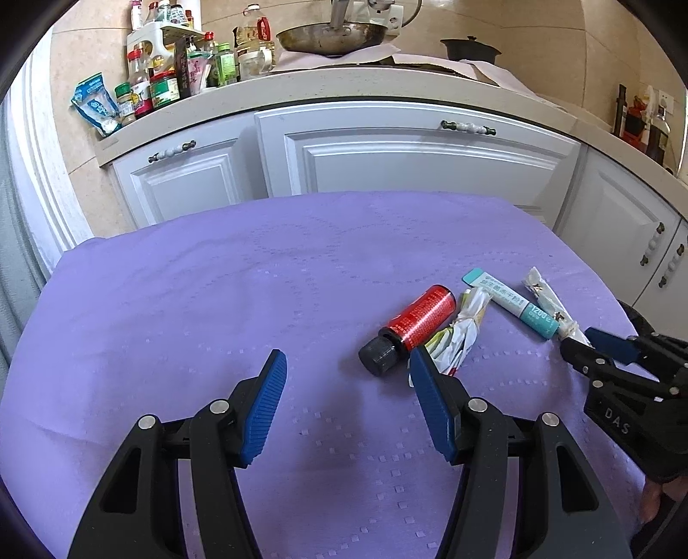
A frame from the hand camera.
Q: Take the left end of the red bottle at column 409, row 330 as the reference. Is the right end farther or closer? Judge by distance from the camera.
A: Farther
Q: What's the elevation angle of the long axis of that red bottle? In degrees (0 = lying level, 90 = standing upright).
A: 7 deg
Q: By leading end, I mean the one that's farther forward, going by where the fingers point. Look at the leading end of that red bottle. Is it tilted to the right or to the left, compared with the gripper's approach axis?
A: Right
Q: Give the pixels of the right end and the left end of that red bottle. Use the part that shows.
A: column 449, row 290 and column 366, row 368
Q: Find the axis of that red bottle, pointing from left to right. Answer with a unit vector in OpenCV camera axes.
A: (0.76, -0.55, 0.36)
